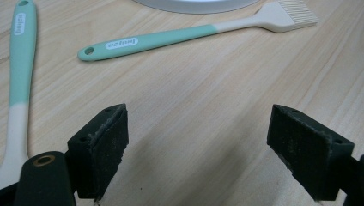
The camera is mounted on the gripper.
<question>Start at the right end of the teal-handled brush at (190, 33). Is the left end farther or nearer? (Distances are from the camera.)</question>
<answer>nearer</answer>
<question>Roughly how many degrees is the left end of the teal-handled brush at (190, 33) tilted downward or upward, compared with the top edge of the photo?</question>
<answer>11 degrees down</answer>
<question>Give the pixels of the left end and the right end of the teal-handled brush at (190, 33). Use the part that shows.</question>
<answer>(78, 55) and (318, 9)</answer>
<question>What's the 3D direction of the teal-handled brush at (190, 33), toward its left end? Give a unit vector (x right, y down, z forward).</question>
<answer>x=-0.96, y=0.24, z=-0.16</answer>
